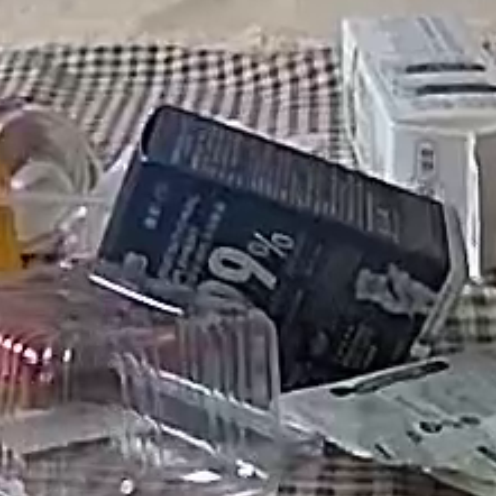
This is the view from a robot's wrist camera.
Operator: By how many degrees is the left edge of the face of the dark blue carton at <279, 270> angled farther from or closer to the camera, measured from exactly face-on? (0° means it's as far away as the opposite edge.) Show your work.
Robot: Normal (right, down, forward): x=-0.02, y=0.35, z=-0.94
Result: 0°.
